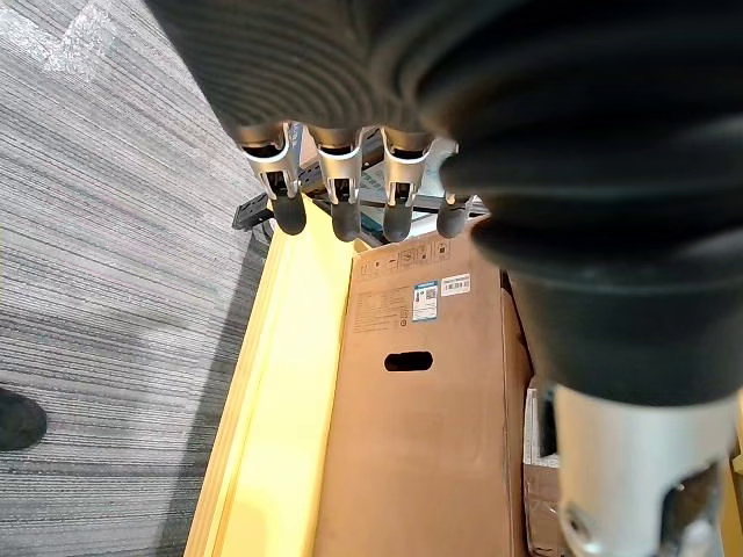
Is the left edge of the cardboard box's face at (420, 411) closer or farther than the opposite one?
Farther

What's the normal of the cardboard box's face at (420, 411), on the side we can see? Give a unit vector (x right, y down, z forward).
[-0.61, -0.39, -0.68]

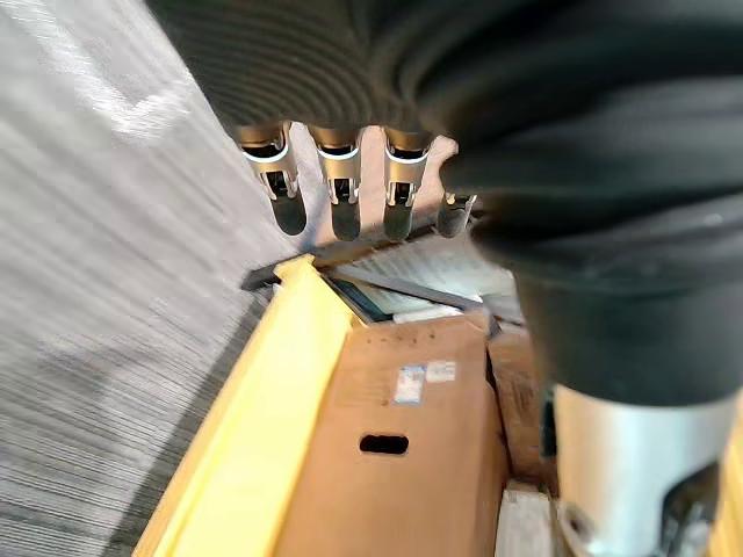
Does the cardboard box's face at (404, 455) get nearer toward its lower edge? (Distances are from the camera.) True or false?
True

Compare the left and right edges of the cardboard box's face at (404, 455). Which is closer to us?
Right

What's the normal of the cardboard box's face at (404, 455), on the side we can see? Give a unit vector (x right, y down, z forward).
[-0.52, -0.65, -0.56]

